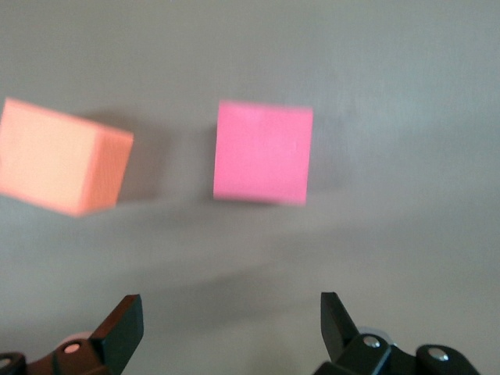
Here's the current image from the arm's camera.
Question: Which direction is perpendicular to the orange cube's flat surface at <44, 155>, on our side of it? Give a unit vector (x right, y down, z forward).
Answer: [-0.02, 0.07, -1.00]

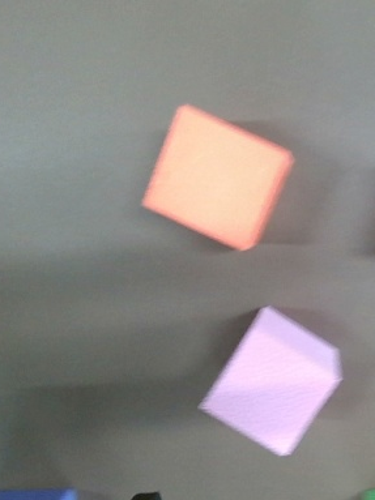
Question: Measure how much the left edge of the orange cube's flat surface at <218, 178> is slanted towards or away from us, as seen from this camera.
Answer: 10° away

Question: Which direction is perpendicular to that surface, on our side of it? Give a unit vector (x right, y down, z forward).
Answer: [-0.24, 0.11, -0.97]

